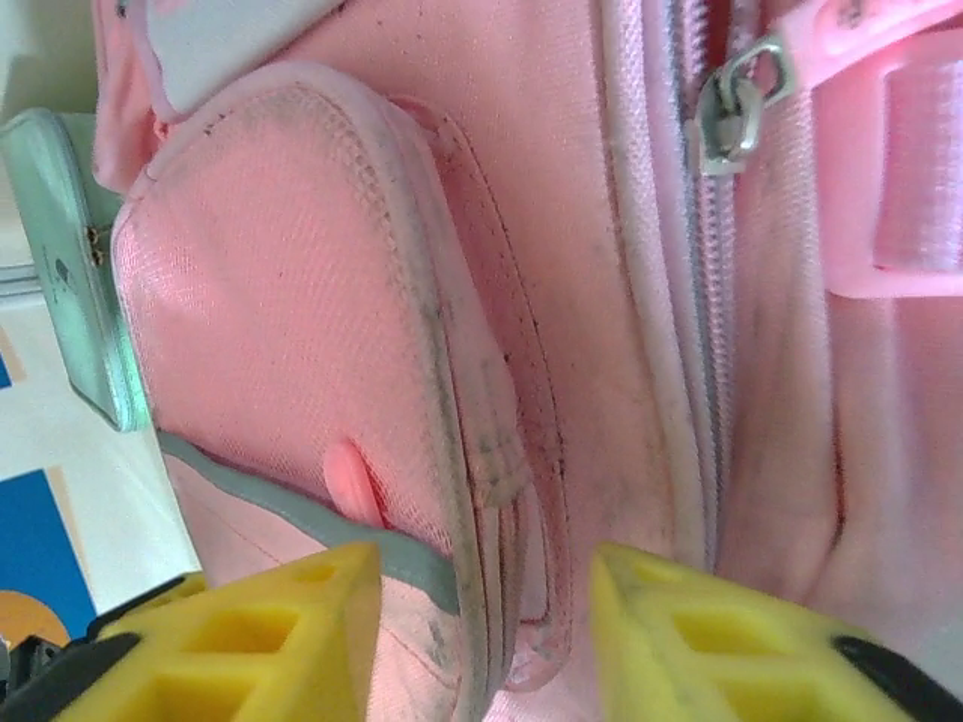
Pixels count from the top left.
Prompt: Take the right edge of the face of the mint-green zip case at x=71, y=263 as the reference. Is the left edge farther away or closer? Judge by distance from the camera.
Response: farther away

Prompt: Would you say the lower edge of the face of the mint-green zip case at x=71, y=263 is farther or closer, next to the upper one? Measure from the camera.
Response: farther

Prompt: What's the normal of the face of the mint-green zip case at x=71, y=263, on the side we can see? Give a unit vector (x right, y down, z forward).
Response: x=-0.69, y=0.27, z=-0.67

